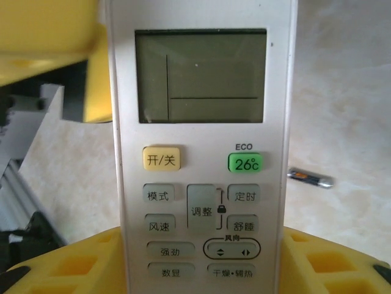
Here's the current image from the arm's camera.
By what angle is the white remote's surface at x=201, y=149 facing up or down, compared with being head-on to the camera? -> down by 10 deg
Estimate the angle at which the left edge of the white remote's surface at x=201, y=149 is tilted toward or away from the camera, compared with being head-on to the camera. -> away by 1 deg
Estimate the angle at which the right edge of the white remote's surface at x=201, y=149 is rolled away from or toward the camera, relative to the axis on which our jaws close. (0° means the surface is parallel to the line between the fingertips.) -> toward by 2 deg
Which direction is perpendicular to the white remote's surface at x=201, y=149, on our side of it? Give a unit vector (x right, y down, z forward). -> (-0.04, 0.16, -0.99)
